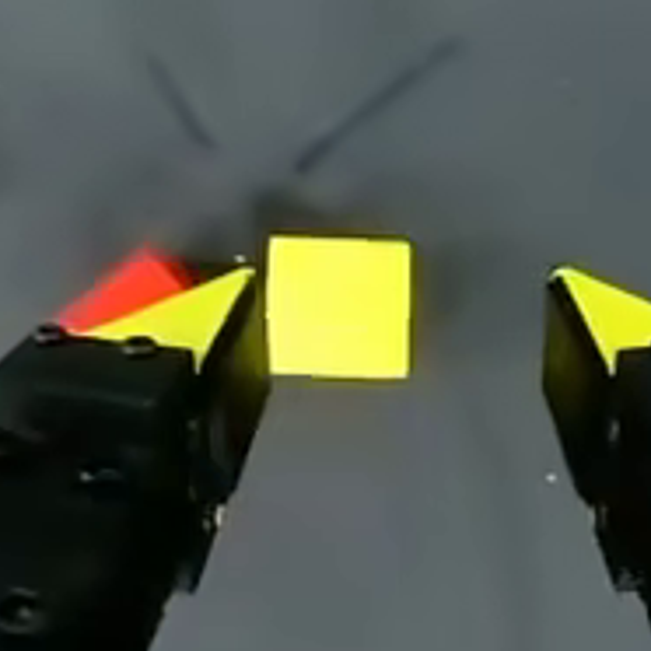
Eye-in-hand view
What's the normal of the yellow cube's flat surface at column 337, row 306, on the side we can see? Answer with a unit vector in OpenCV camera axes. (-0.02, -0.02, -1.00)
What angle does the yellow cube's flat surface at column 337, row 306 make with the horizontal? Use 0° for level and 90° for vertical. 1°
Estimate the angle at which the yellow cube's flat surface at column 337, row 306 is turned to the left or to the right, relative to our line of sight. 0°
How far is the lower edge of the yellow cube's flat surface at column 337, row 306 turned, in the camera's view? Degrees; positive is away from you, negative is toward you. -3
